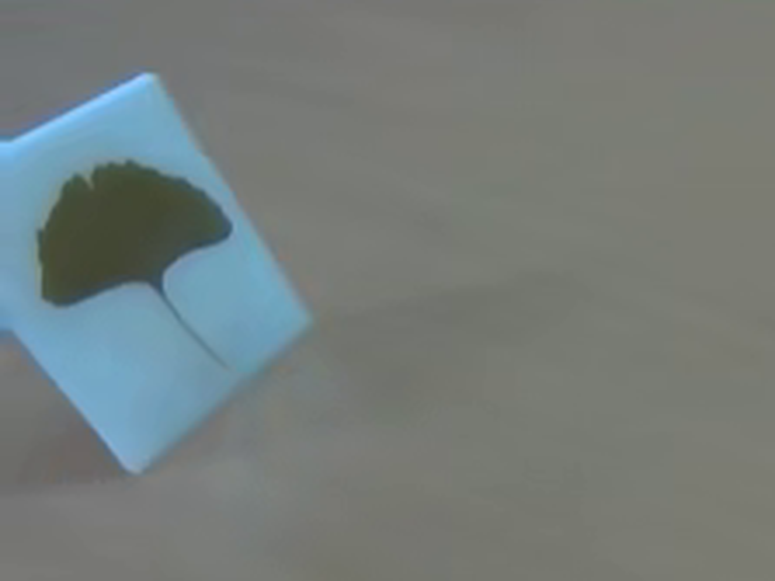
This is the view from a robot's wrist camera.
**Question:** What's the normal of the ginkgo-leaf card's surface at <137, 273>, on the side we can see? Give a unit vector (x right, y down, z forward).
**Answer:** (0.68, 0.17, -0.72)

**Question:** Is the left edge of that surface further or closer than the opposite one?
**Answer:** Closer.

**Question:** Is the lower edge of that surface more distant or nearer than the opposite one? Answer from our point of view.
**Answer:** More distant.

